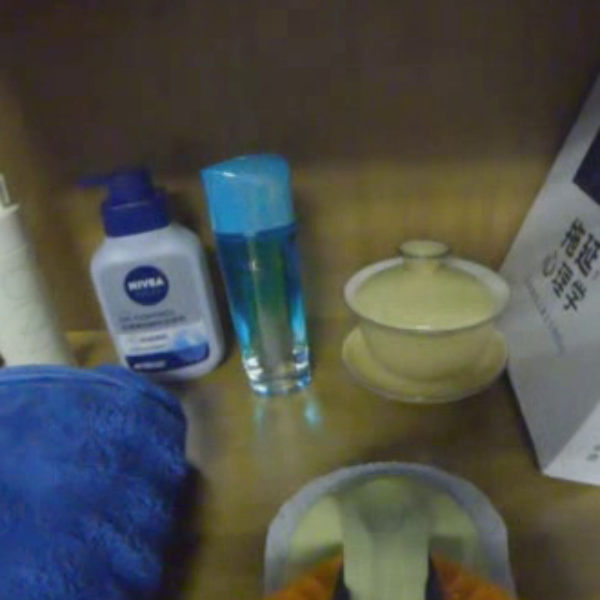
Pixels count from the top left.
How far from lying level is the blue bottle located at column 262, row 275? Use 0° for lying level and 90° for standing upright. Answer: 86°
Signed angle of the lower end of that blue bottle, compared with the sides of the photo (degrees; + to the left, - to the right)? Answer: -8
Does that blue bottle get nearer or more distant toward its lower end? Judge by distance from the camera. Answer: more distant
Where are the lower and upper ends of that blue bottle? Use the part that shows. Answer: column 280, row 393 and column 247, row 155
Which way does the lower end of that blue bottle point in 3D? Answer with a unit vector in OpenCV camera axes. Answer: (0.08, 0.84, 0.54)
